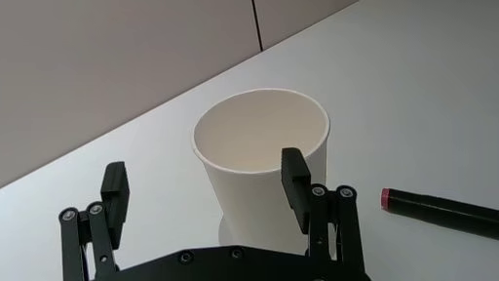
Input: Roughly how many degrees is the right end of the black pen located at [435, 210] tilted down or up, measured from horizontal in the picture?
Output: 14° down
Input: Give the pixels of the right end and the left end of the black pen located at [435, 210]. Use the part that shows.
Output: [498, 226] and [381, 198]
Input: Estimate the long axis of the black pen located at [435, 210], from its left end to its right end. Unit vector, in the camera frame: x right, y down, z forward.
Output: [0.92, 0.17, -0.36]
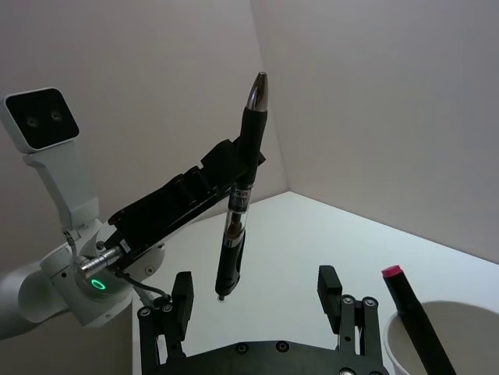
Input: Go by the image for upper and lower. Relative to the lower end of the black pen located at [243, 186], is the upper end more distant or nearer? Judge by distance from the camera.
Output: Nearer
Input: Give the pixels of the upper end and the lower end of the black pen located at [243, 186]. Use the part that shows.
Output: [263, 72] and [223, 301]
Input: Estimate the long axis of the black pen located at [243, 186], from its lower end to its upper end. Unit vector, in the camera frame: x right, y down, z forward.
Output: [0.16, -0.86, -0.49]
